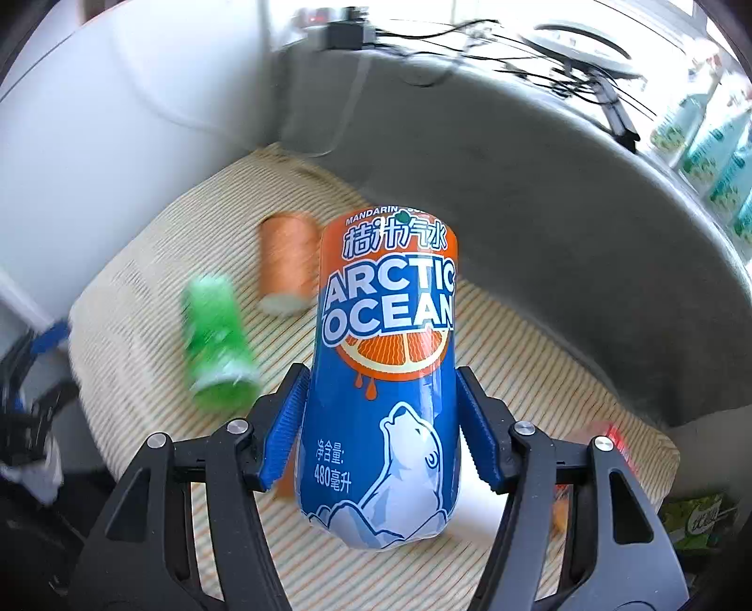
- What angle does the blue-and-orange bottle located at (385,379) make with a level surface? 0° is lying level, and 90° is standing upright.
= 10°
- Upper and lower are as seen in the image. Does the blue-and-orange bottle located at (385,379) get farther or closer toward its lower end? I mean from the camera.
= Closer
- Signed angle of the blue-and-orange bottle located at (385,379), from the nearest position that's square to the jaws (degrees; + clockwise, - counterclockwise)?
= 5
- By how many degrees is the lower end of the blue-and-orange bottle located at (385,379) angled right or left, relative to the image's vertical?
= 4° left
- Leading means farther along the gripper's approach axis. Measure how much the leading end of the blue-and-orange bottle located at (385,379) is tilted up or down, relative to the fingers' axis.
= 53° up
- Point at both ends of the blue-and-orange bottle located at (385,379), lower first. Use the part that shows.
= (372,549) and (396,206)
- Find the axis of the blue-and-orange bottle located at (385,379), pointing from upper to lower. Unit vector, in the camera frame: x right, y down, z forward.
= x=-0.08, y=0.93, z=-0.35
